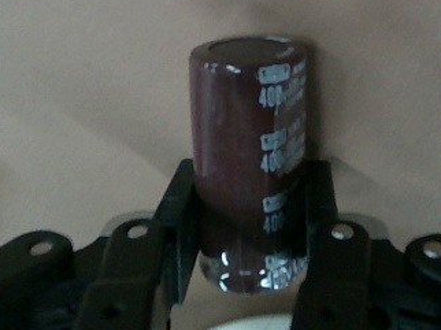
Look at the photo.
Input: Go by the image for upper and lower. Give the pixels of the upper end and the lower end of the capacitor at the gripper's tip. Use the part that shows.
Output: 246,37 and 249,292
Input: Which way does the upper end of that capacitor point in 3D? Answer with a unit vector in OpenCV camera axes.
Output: x=-0.03, y=-0.92, z=-0.40
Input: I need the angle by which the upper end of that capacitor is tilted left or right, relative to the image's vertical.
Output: 1 deg left
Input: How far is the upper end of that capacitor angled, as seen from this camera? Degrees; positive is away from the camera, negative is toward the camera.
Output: -24
